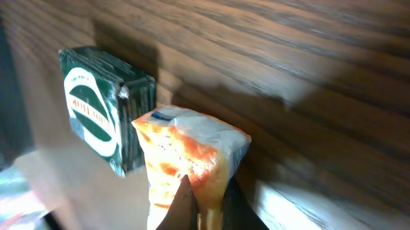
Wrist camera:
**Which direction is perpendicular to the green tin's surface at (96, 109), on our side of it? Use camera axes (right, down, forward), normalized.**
[-0.59, 0.31, -0.75]

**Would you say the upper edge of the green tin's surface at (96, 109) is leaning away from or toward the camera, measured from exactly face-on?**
Toward the camera

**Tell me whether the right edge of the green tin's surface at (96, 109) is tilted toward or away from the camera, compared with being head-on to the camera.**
Toward the camera

